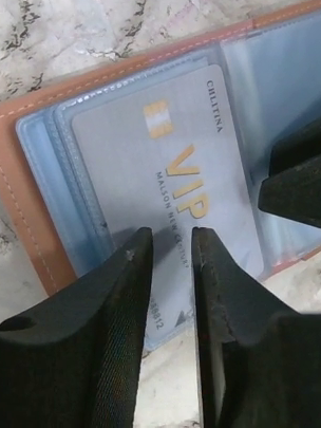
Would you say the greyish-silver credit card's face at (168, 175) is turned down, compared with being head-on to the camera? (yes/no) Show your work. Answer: Normal (right, down, forward): x=0.43, y=0.26, z=-0.86
Result: Yes
